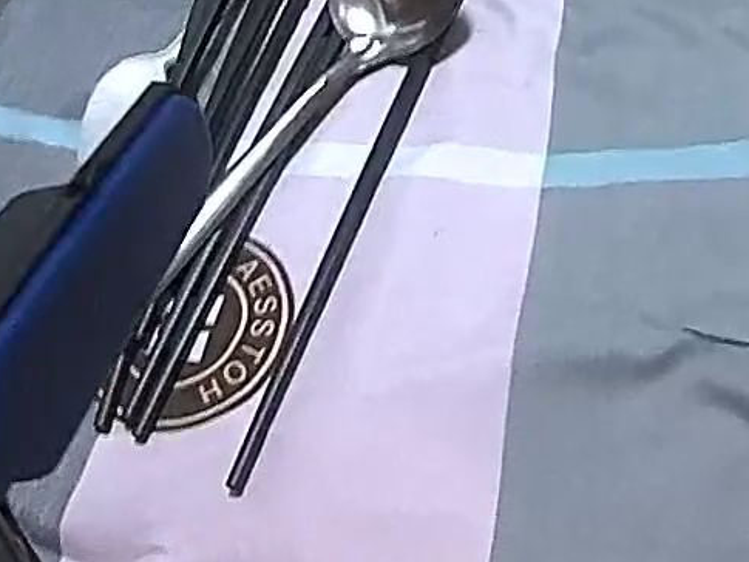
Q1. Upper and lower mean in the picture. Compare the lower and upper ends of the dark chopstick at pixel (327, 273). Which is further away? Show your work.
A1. Ends: upper (429, 48); lower (230, 494)
Axis, lower to upper (right, down, forward): (0.34, -0.82, 0.46)
Result: The upper end.

